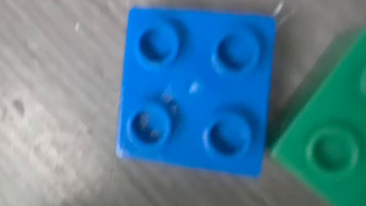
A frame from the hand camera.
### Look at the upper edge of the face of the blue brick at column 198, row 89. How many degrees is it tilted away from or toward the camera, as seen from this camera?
Toward the camera by 3°

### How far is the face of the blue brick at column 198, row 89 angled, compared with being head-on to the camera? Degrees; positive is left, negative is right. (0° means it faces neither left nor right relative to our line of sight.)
2

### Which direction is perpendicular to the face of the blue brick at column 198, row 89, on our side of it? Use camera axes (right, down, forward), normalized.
[-0.07, 0.08, -0.99]

